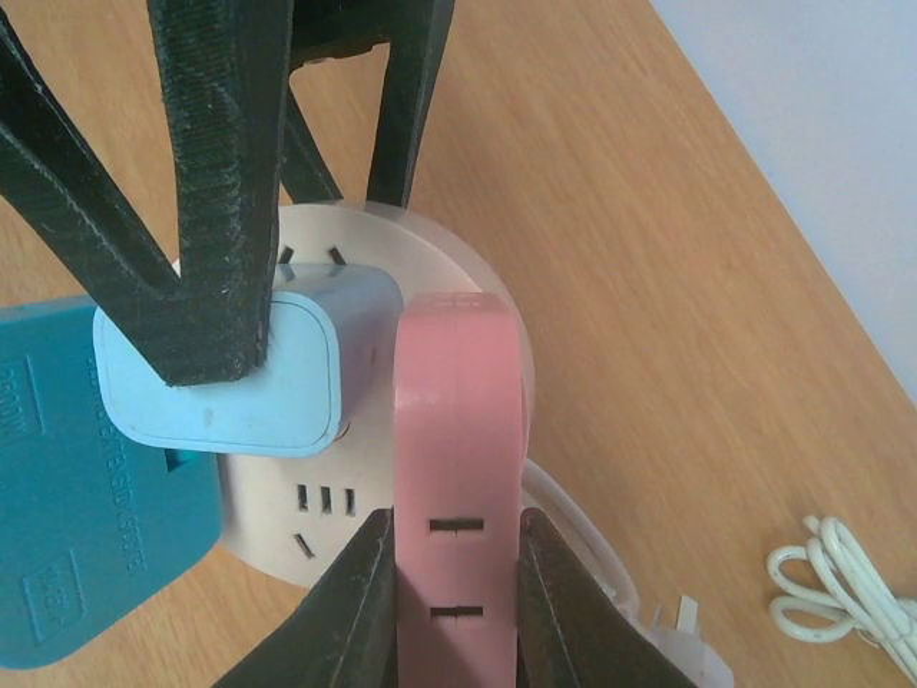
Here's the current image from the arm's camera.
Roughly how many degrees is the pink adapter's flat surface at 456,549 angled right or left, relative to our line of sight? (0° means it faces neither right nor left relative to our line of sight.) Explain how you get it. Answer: Normal (right, down, forward): x=0.01, y=0.13, z=-0.99
Result: 1° right.
